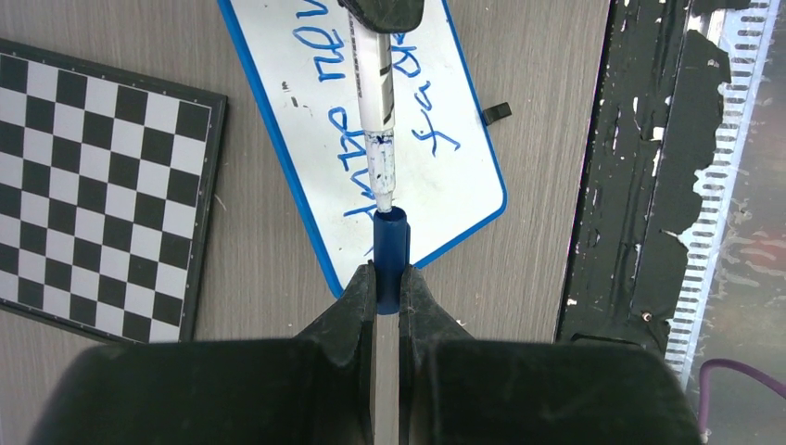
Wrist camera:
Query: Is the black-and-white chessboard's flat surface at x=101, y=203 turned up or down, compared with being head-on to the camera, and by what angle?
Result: 11 degrees down.
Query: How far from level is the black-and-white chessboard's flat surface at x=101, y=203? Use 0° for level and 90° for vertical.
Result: 0 degrees.
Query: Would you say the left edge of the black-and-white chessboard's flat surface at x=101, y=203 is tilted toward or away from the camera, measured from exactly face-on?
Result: Away from the camera.
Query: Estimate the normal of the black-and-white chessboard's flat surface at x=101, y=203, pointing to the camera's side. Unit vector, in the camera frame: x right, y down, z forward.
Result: [-0.15, 0.17, -0.97]
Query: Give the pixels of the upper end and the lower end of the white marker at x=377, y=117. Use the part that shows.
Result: x=367, y=11 and x=385, y=212
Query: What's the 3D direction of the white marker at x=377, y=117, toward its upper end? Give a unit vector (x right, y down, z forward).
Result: [-0.06, -0.80, -0.59]
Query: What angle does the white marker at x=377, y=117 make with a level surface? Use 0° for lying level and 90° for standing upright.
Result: 27 degrees.
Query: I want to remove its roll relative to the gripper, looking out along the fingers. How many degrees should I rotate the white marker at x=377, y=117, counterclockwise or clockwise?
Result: Turn it 4 degrees clockwise.
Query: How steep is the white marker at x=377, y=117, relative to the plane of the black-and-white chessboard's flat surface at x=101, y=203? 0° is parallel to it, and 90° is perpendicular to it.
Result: 27 degrees.
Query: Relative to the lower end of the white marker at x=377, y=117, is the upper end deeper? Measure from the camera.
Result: Nope.
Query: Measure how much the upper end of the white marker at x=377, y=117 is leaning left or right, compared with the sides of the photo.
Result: 5 degrees left.
